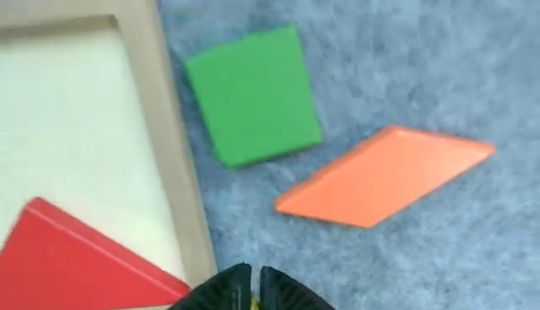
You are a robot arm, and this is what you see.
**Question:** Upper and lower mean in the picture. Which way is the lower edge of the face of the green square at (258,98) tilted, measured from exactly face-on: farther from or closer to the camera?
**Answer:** Farther from the camera.

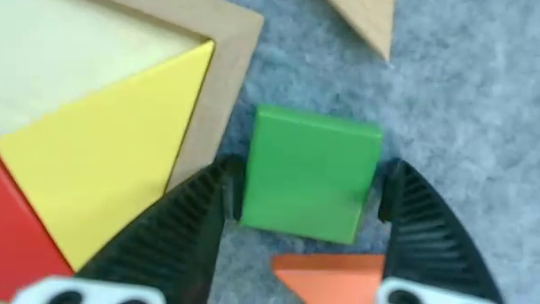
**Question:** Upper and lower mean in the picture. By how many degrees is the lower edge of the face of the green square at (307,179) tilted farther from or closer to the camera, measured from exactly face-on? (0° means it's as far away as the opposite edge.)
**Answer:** Farther from the camera by 25 degrees.

